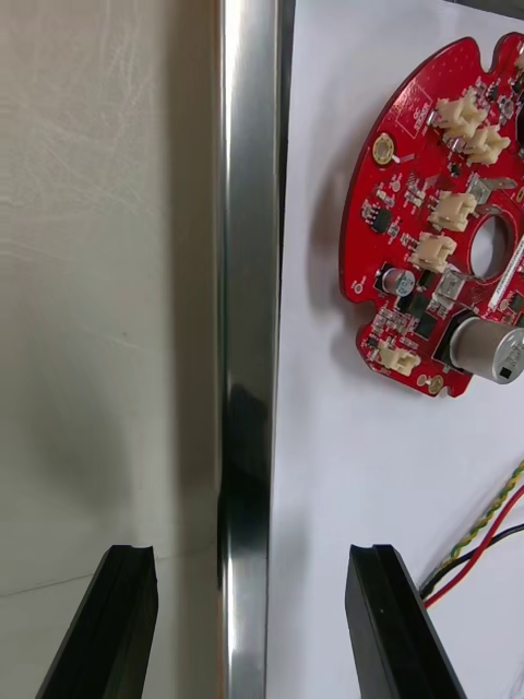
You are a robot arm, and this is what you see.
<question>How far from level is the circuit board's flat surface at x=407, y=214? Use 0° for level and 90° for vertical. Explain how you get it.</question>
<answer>Normal (right, down, forward): x=0.35, y=0.26, z=-0.90
Up: x=0.35, y=0.24, z=-0.91
Result: 1 degree</answer>
